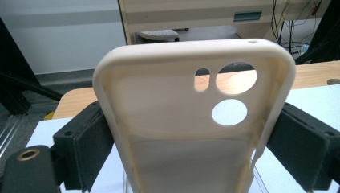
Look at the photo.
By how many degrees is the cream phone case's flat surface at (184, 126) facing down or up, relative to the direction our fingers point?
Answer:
Down by 14°.
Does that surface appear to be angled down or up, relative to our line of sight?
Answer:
Down.
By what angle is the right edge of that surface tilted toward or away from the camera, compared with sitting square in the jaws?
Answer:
Away from the camera by 1°.
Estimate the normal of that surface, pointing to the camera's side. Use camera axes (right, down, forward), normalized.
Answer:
(0.02, 0.52, -0.86)
